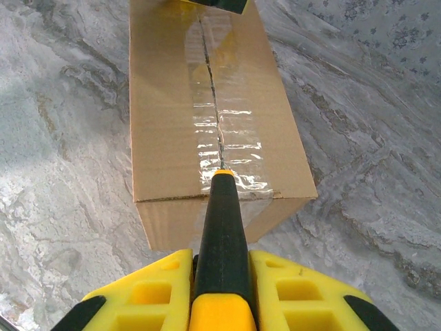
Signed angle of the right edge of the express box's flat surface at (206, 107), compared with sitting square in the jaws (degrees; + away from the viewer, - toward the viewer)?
11
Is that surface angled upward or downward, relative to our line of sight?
upward
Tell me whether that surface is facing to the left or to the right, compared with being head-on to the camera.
to the right
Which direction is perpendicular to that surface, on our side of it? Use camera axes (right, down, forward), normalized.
x=0.18, y=-0.45, z=-0.88
